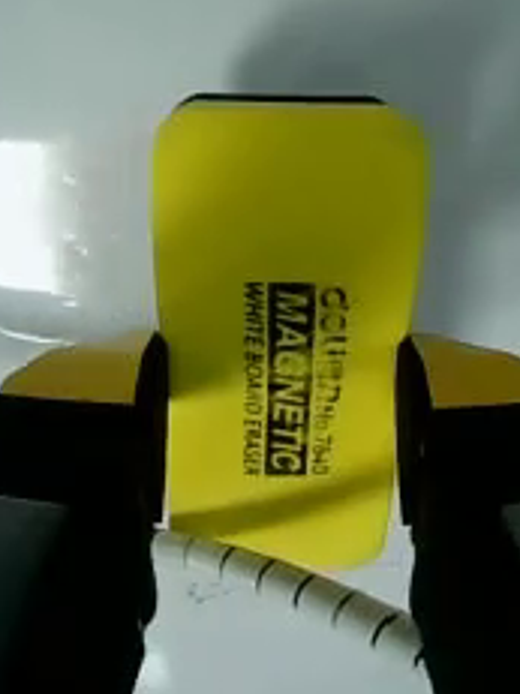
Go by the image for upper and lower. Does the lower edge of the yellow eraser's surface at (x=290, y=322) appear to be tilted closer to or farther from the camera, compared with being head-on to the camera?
farther

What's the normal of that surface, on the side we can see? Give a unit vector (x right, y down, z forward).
x=-0.04, y=0.45, z=-0.89

